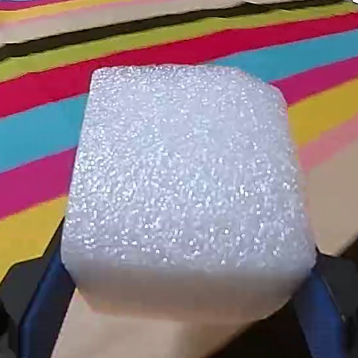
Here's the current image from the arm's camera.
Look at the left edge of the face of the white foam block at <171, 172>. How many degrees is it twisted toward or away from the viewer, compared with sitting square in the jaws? 4 deg toward the viewer.
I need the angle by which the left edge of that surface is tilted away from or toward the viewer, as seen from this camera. 4 deg toward the viewer.
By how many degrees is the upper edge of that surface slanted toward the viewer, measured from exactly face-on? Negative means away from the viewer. -33
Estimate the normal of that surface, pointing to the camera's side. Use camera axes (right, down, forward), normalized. x=0.08, y=-0.52, z=-0.85
